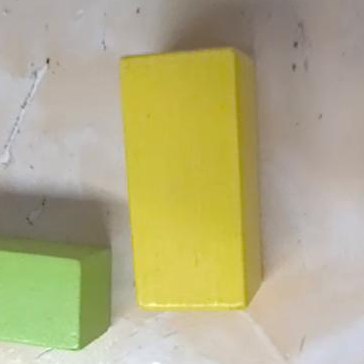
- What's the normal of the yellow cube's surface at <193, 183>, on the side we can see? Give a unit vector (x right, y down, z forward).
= x=-0.27, y=0.05, z=-0.96
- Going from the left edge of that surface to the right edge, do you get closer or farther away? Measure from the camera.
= Closer.
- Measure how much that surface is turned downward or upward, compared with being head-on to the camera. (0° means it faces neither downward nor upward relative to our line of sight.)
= 3 deg down.
